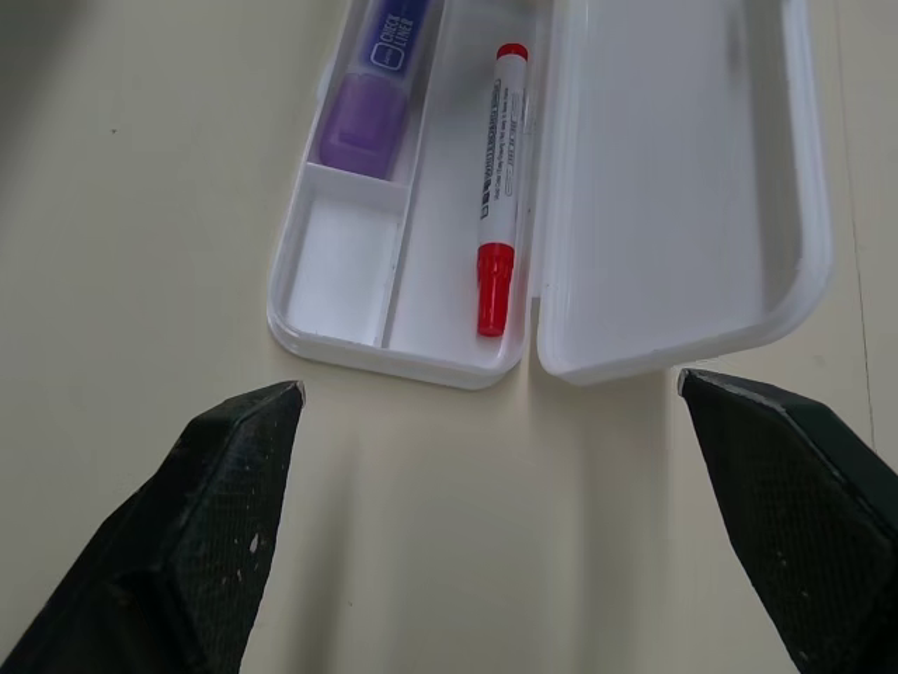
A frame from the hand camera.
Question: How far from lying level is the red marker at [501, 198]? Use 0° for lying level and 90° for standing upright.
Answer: 0°

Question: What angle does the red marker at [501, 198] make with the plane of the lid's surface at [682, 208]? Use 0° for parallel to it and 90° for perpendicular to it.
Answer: 3°

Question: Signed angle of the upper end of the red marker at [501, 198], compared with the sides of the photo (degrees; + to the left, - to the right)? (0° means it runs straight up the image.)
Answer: -4

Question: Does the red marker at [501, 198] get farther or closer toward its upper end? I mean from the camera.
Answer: Farther

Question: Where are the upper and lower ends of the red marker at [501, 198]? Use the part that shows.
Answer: [511, 44] and [491, 336]

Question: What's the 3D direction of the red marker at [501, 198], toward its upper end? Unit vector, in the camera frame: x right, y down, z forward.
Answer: x=0.09, y=-0.94, z=0.33

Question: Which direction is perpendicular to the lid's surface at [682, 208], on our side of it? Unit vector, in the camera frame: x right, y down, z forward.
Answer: x=-0.87, y=-0.28, z=-0.40

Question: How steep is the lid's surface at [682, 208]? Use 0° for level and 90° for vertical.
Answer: 75°

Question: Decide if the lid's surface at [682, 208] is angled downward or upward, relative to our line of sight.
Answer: Upward

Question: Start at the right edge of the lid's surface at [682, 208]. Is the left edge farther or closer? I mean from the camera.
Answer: Farther

